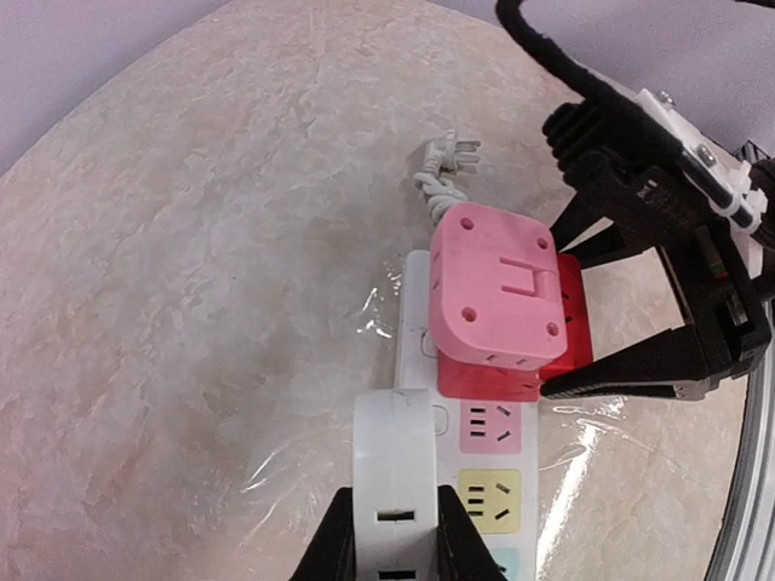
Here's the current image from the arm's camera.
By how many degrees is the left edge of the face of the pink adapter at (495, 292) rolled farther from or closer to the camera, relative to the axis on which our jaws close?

14° closer.

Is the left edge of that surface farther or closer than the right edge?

Closer.

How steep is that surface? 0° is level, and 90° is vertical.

8°.

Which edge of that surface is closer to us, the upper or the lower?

Lower.

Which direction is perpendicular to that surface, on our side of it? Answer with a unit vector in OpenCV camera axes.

[0.22, -0.41, -0.89]

